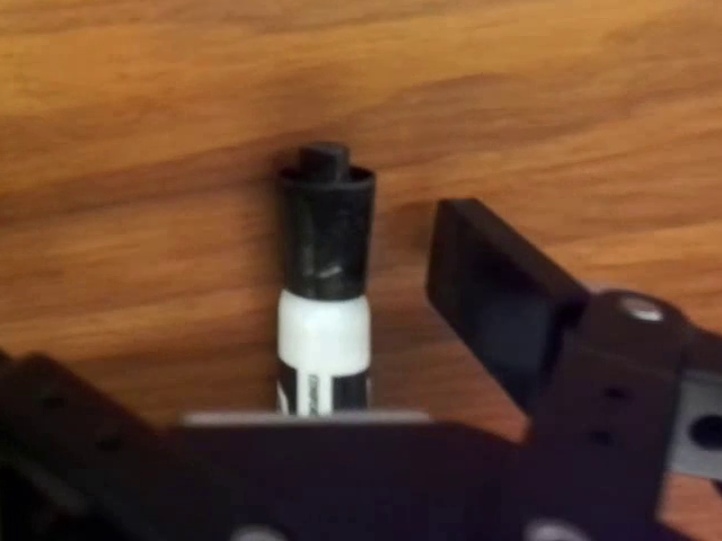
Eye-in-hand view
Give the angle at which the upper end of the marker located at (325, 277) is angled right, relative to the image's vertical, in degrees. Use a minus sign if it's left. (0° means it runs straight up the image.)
0
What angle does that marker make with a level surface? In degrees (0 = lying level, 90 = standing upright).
1 degree
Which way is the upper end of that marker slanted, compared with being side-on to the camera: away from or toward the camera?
toward the camera
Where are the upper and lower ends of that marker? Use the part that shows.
(325, 143) and (325, 418)
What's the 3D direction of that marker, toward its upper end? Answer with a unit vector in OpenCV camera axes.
[0.03, -0.95, -0.32]
